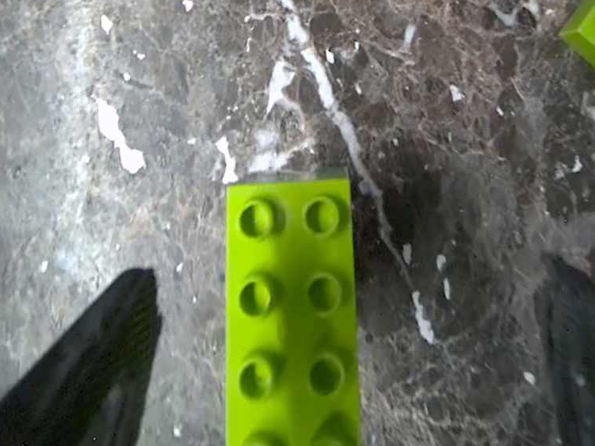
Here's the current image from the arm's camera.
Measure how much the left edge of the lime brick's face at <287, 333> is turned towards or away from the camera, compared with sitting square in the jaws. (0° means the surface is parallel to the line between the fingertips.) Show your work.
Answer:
Normal (right, down, forward): x=-0.07, y=0.20, z=-0.98
Line between the fingertips: x=1.00, y=0.03, z=-0.08
Result: 1° towards.
